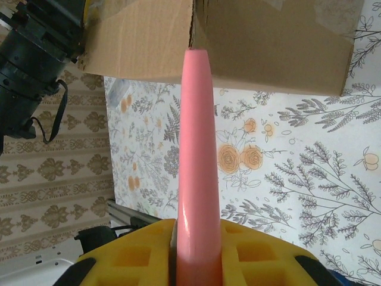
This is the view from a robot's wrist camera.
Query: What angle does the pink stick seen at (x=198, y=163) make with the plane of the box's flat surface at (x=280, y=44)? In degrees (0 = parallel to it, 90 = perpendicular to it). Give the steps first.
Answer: Ends: lower (x=201, y=285); upper (x=196, y=49)
Axis, upper to lower (right, down, forward): [0.01, 0.94, -0.33]
Other normal: [0.57, 0.23, -0.79]
Result: 29 degrees
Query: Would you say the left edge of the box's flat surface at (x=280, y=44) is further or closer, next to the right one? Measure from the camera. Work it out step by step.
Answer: Normal (right, down, forward): [0.57, 0.23, -0.79]
Result: Closer
